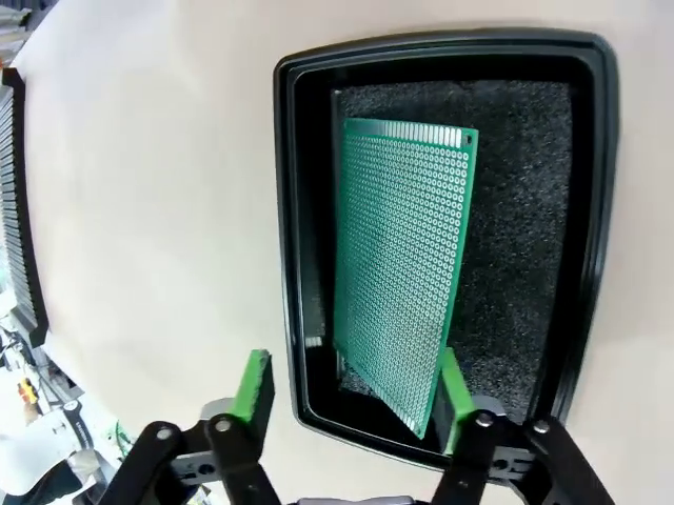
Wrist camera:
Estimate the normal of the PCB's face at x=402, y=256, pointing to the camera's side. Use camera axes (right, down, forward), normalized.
[-0.79, 0.13, -0.60]
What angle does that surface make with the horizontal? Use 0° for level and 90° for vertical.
22 deg
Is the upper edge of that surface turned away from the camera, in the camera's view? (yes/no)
No
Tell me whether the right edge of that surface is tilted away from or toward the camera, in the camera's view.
Toward
